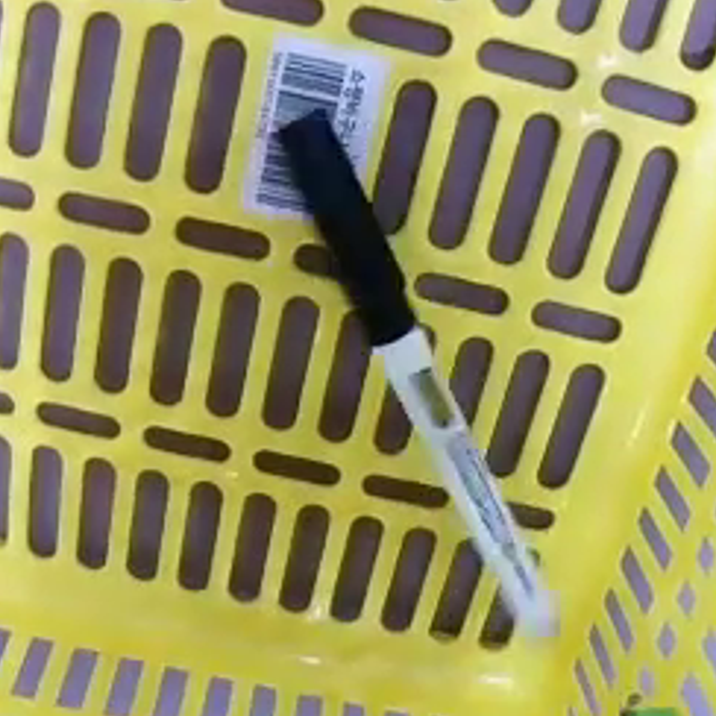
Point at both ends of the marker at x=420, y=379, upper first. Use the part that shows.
x=294, y=120 and x=545, y=637

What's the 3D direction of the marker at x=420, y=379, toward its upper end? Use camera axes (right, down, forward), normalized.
(-0.42, -0.81, -0.41)

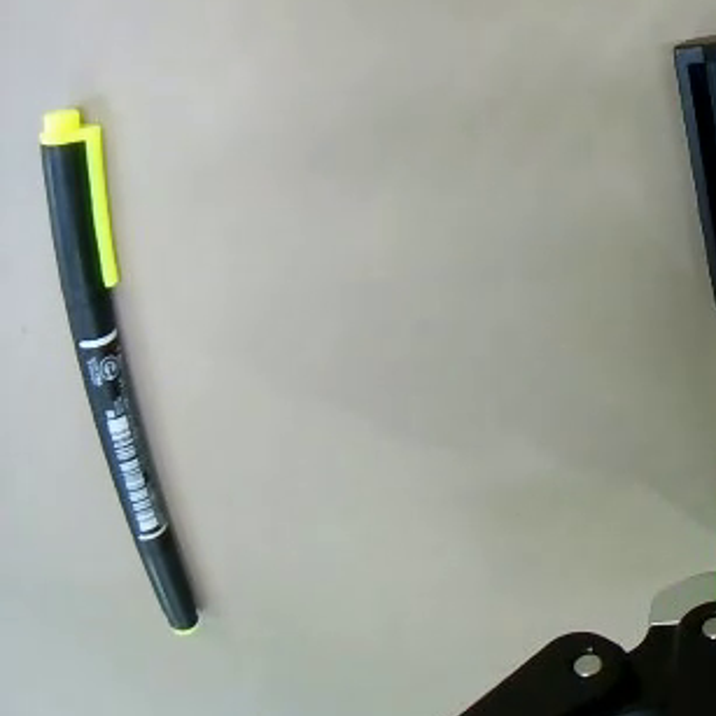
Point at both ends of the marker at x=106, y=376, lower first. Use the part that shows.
x=188, y=632 and x=64, y=110

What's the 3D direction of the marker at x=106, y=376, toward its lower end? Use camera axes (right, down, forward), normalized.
(0.08, 0.87, 0.48)

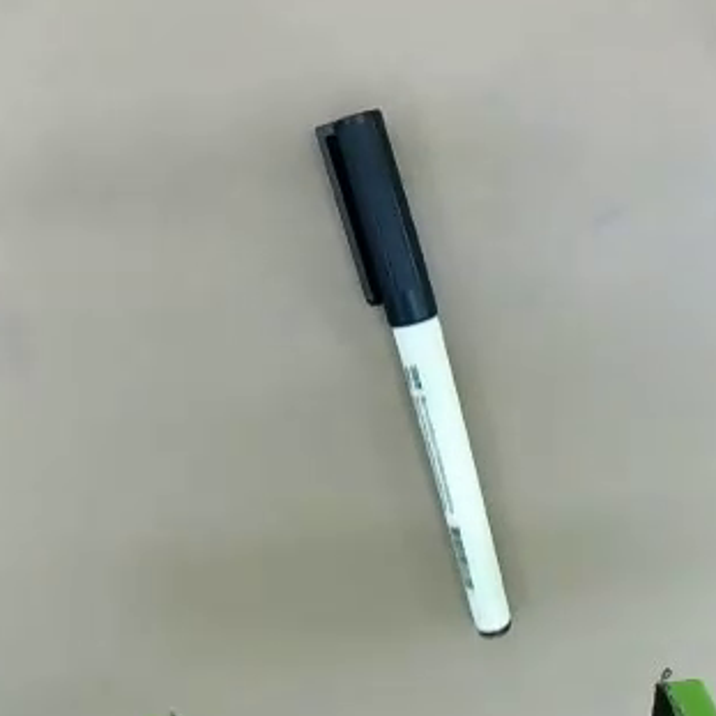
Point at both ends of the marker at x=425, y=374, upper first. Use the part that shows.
x=347, y=116 and x=499, y=634

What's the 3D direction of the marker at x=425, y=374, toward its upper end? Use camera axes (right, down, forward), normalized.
(-0.29, -0.92, -0.24)

